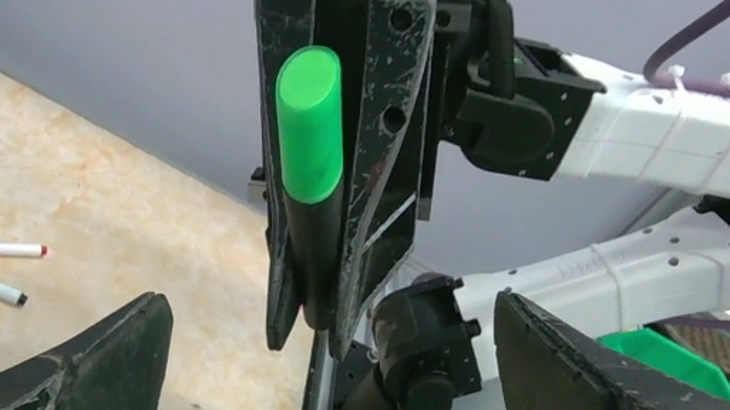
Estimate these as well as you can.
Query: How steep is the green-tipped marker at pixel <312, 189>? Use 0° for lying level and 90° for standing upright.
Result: 57°
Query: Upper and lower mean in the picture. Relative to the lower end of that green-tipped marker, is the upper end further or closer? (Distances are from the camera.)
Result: Closer
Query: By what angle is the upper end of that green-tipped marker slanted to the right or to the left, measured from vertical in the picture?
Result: Left by 3°
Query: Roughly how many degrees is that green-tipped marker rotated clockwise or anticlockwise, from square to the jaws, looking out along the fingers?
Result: Anticlockwise by 1°
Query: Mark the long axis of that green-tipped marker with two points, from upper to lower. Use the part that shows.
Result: <305, 46> and <319, 329>
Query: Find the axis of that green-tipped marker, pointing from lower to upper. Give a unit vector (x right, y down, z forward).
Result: (0.02, -0.73, -0.68)
